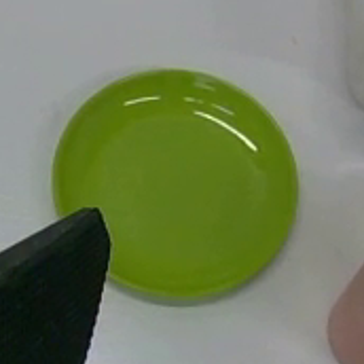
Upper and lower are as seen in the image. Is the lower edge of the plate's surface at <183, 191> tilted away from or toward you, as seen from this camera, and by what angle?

20 degrees toward

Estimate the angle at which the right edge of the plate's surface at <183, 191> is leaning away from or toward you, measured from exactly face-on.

7 degrees away

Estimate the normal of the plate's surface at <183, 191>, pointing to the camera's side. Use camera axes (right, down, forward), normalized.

(0.11, -0.35, -0.93)

